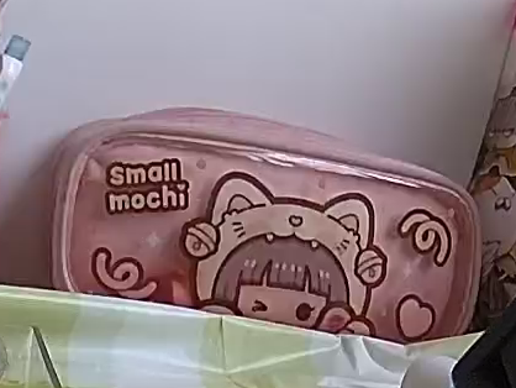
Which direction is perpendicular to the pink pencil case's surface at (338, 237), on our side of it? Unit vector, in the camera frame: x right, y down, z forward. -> [0.38, 0.08, -0.92]
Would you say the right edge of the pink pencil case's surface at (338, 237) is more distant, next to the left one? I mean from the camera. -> yes
